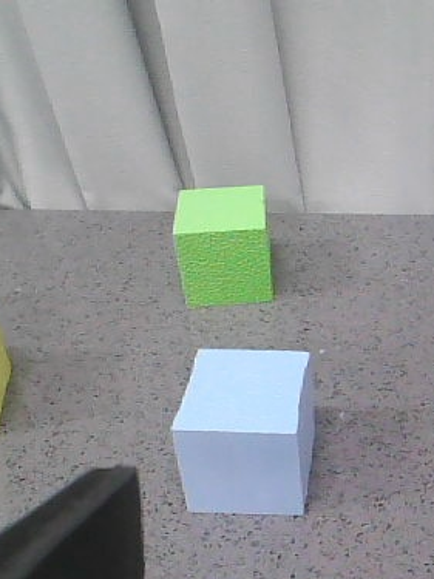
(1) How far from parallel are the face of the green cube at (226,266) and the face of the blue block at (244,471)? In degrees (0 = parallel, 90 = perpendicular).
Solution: 10°
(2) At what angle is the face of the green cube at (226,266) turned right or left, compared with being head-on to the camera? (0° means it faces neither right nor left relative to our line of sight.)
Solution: 1° left
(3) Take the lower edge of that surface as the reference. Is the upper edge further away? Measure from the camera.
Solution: no
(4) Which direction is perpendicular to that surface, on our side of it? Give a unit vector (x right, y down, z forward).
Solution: [-0.02, 0.58, -0.81]
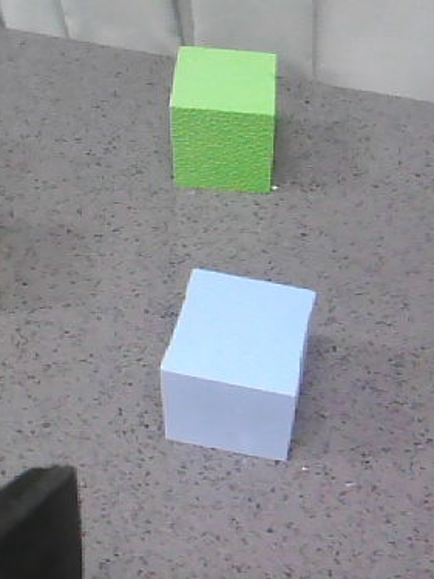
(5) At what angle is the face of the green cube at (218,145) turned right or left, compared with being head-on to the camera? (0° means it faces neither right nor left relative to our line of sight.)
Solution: 5° left
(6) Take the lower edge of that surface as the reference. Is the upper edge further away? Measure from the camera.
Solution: no
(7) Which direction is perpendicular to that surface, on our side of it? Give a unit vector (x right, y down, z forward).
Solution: [-0.07, 0.75, -0.66]
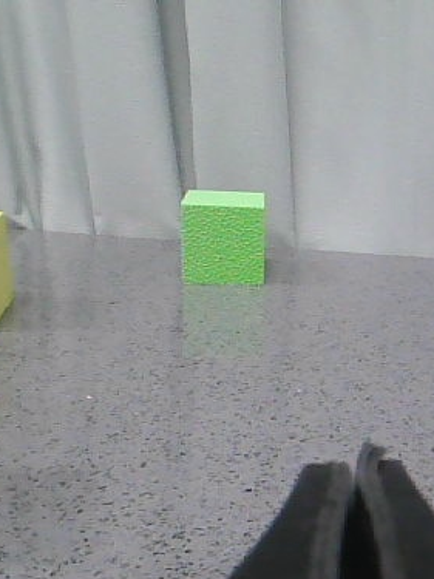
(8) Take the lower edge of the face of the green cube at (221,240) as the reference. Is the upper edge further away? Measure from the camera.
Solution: no
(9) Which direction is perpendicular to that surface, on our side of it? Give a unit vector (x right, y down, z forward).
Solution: [-0.03, 0.31, -0.95]
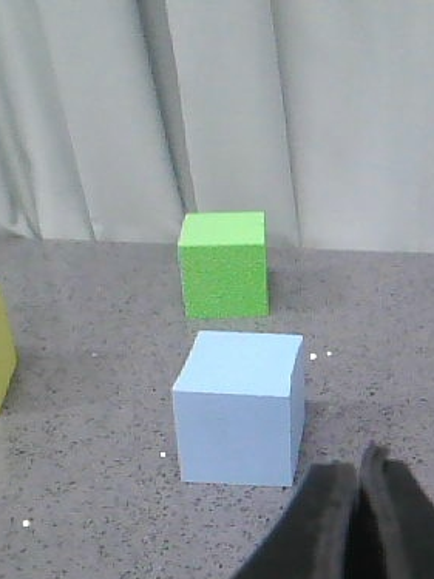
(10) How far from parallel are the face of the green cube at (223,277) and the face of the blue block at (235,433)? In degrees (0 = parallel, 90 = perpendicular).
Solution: 10°
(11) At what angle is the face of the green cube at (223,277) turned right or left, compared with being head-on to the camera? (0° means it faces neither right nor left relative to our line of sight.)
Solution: 2° left
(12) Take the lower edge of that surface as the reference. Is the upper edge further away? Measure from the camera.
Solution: no
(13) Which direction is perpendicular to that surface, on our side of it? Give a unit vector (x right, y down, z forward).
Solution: [-0.03, 0.48, -0.88]
